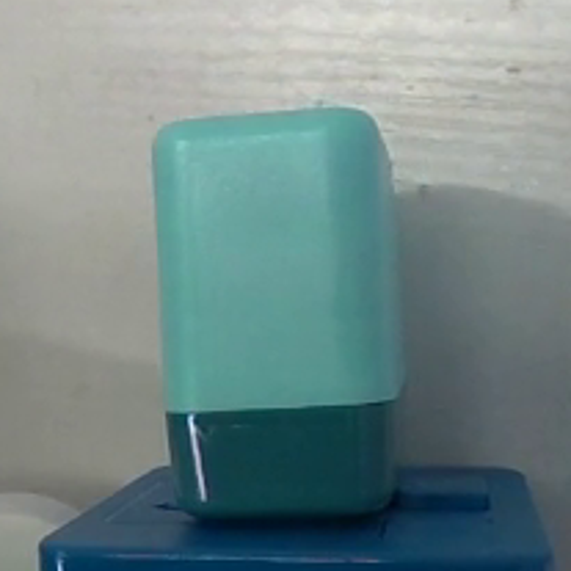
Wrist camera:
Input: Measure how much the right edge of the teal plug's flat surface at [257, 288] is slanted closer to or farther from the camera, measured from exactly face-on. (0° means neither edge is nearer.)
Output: 9° closer
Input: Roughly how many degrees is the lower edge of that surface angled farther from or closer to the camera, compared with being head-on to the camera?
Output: 5° closer
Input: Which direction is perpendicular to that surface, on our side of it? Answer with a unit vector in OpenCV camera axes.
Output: x=-0.13, y=-0.10, z=-0.99
